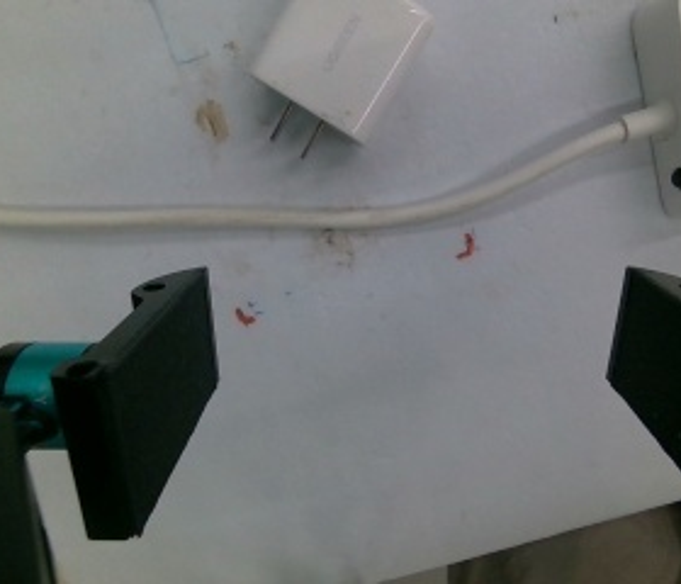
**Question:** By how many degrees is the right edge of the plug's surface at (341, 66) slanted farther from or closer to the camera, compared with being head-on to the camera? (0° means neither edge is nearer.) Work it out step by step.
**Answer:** Normal (right, down, forward): (-0.04, 0.19, -0.98)
Result: 2° closer to the camera.

